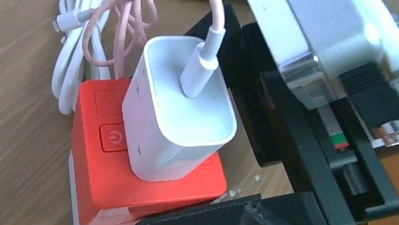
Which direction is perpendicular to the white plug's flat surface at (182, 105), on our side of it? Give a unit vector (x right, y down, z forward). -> x=0.39, y=-0.45, z=-0.81
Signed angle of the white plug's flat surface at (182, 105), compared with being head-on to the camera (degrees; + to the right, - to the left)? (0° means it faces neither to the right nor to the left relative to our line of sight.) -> 23
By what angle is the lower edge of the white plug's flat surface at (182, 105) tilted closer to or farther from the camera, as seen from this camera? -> 30 degrees closer to the camera.
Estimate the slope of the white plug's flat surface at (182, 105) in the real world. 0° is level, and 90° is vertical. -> 7 degrees.
